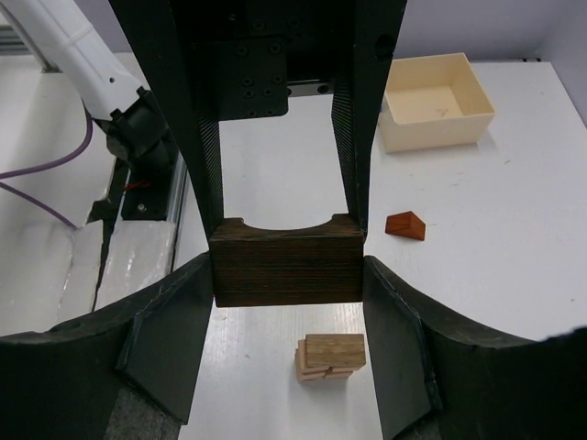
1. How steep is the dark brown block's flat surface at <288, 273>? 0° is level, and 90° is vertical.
45 degrees
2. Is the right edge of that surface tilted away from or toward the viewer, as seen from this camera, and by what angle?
1 degree toward
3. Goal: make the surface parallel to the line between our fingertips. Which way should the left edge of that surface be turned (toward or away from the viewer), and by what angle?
turn it 1 degree away from the viewer
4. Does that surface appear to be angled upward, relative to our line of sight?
no
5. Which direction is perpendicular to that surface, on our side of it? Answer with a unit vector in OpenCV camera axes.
x=-0.01, y=0.27, z=-0.96
